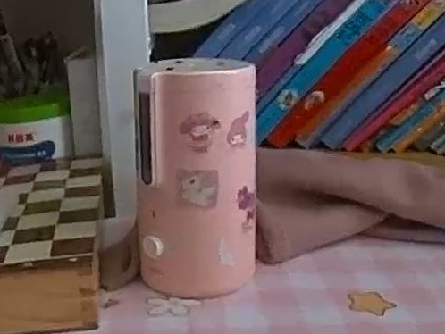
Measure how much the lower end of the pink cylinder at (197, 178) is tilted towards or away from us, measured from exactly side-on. 17 degrees away from us
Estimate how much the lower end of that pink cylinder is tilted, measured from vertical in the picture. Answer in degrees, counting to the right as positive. -1
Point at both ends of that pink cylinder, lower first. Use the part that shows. (196, 298) and (198, 59)
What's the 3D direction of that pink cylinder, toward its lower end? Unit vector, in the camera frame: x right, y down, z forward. [-0.02, 0.96, 0.27]
